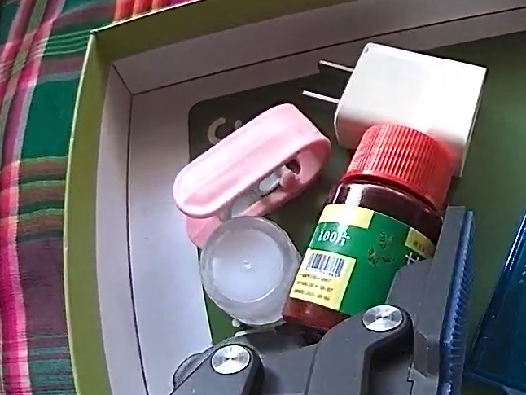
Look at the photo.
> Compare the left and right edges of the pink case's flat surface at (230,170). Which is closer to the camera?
right
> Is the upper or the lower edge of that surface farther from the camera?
upper
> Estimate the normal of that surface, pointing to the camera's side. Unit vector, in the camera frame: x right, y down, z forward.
x=-0.16, y=-0.48, z=-0.86
